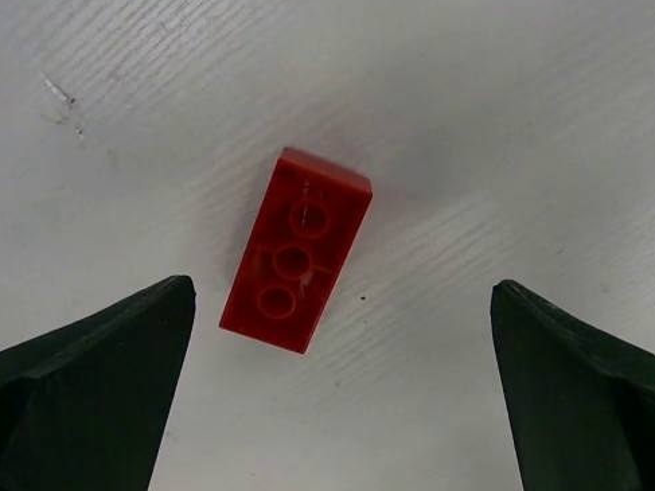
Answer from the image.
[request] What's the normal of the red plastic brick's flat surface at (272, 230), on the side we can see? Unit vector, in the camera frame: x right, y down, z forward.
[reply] [0.00, 0.38, -0.93]
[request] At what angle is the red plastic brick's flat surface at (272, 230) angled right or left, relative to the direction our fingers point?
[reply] 4° right
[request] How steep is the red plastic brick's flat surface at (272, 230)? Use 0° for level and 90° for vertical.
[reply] 1°
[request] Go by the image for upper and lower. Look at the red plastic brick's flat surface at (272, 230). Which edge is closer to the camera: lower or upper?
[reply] the upper edge
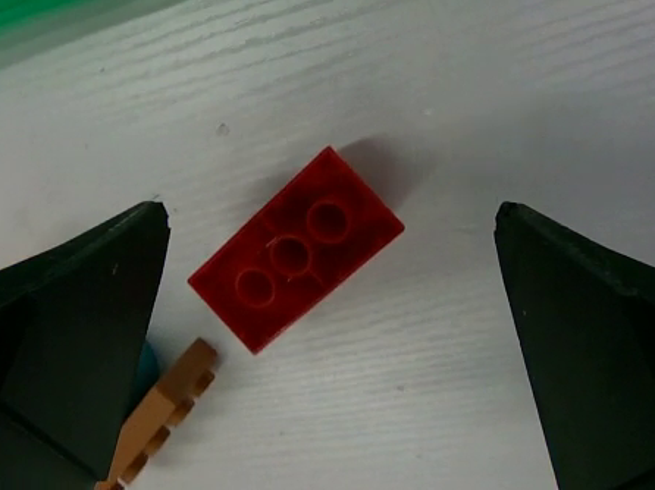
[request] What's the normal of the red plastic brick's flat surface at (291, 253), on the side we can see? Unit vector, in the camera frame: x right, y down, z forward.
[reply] [-0.22, 0.32, -0.92]
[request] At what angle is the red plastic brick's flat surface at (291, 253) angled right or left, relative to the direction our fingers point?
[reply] 16° left
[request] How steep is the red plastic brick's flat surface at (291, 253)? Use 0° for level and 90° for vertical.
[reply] 1°
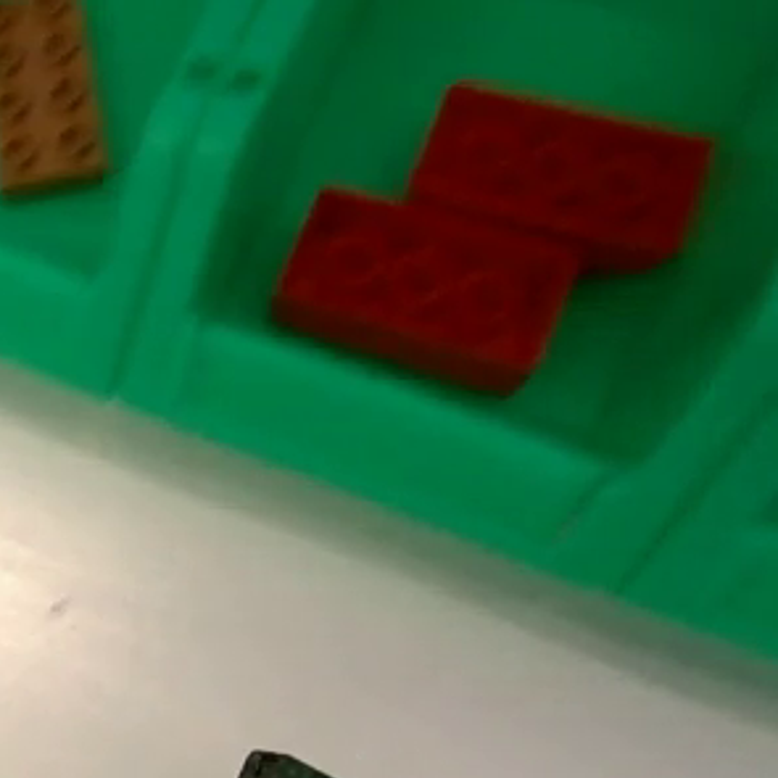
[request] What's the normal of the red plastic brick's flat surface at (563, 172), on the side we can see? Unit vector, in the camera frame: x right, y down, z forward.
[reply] [0.25, -0.39, -0.89]
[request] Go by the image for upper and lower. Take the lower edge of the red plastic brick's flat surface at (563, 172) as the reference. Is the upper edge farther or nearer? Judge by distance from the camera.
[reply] farther
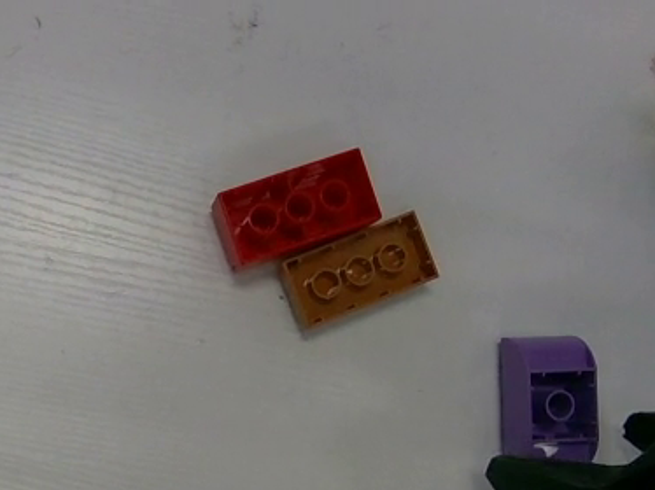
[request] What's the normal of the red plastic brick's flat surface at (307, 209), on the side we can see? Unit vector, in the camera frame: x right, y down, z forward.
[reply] [0.28, -0.15, -0.95]
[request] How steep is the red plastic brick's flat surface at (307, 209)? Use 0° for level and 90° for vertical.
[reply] 6°
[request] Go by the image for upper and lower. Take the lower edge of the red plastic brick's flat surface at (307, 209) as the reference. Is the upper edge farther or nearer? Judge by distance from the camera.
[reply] farther
